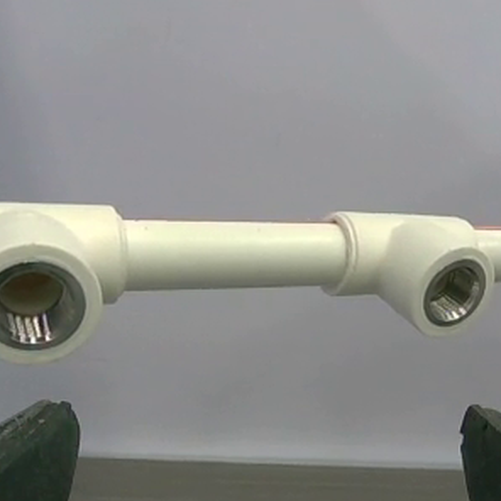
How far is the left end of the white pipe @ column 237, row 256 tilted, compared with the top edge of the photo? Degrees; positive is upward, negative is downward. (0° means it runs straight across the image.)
-1
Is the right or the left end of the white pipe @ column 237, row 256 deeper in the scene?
The right end.
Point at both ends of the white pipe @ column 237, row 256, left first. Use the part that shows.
column 125, row 257 and column 346, row 255
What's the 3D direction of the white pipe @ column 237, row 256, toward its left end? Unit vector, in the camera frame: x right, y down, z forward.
(-0.90, 0.01, -0.44)
